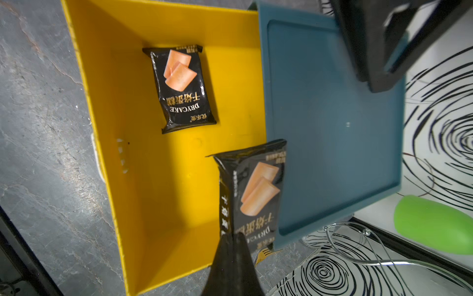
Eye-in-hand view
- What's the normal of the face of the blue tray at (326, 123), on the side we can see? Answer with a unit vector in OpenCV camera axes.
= [0.40, 0.10, -0.91]
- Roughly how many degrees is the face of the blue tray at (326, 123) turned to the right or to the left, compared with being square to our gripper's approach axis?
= 24° right
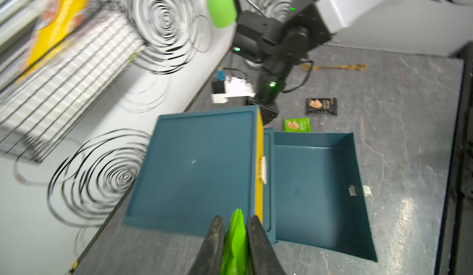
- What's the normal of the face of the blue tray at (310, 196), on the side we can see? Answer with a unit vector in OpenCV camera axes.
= [-0.25, -0.45, -0.86]
